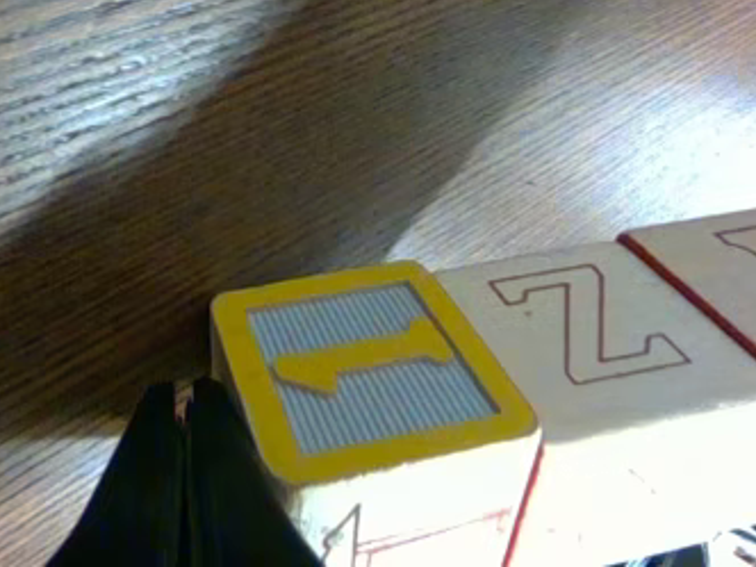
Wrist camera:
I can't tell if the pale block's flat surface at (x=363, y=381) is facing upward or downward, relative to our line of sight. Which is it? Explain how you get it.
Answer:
Normal (right, down, forward): (0.13, -0.72, -0.68)
Result: up
